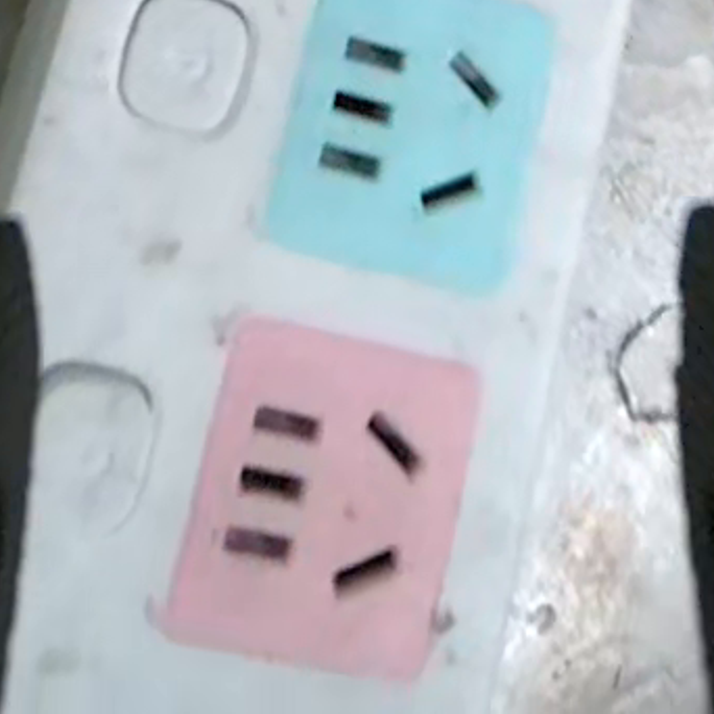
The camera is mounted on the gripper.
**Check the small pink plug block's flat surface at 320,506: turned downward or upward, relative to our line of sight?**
down

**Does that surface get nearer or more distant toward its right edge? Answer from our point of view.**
more distant

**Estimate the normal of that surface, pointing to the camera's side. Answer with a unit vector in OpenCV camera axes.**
x=0.26, y=0.32, z=-0.91

